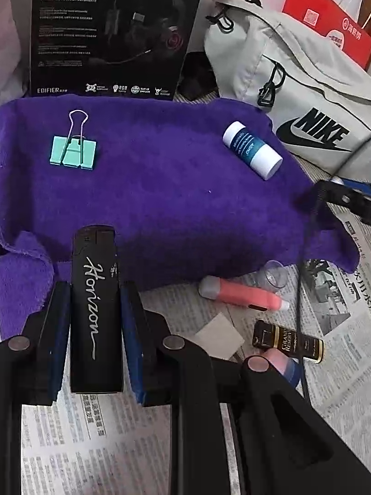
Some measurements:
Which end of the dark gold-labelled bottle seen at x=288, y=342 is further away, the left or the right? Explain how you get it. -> Ends: left x=251, y=331; right x=325, y=353
Axis, right to left (right, down, forward): (-0.92, -0.36, -0.16)
Result: right
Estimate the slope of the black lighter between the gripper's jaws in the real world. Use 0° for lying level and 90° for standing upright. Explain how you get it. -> Ends: upper x=97, y=225; lower x=95, y=394
Axis, lower to upper (right, down, forward): (-0.14, -0.91, 0.40)
Up: (0.37, -0.51, -0.78)
Result: 6 degrees
